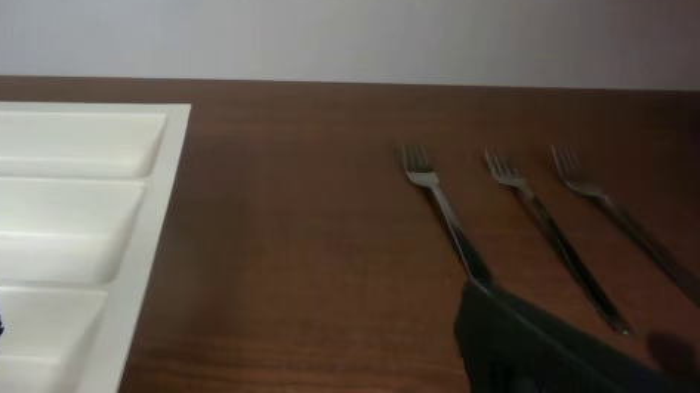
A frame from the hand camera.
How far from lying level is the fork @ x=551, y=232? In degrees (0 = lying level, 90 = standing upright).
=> 0°
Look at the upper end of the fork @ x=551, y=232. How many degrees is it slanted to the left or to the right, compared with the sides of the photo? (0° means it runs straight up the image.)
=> 36° left
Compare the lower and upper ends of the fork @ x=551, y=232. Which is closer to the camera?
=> lower
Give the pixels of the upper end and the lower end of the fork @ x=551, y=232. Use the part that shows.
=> x=490, y=146 and x=626, y=335
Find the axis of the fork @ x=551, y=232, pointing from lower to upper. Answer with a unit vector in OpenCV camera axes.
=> (-0.11, -0.60, 0.79)
